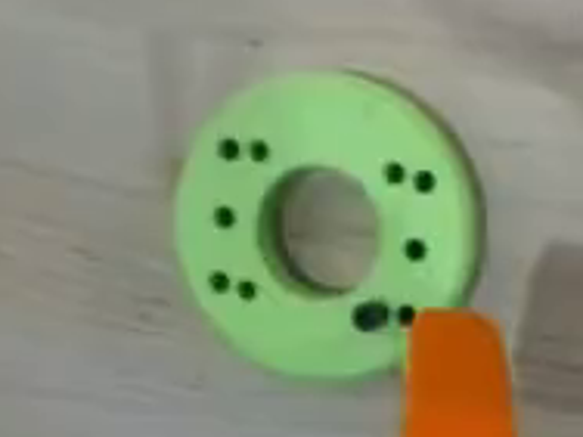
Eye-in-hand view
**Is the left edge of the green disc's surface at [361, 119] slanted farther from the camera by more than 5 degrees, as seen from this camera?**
Yes.

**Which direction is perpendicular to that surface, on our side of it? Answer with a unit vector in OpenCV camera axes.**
[-0.29, 0.06, -0.95]

